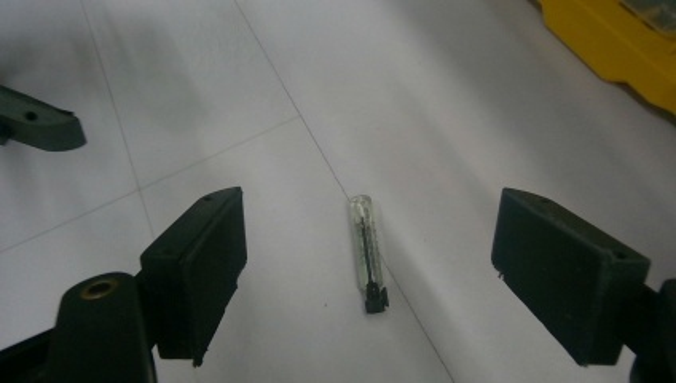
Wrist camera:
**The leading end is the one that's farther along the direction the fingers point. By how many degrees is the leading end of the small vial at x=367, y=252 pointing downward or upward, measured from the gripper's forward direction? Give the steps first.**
Ends: upper x=359, y=195; lower x=376, y=312
Axis, lower to upper (right, down, forward): [-0.10, -0.88, 0.47]
Fingers: [-0.01, -0.31, 0.95]
Result: 44° upward

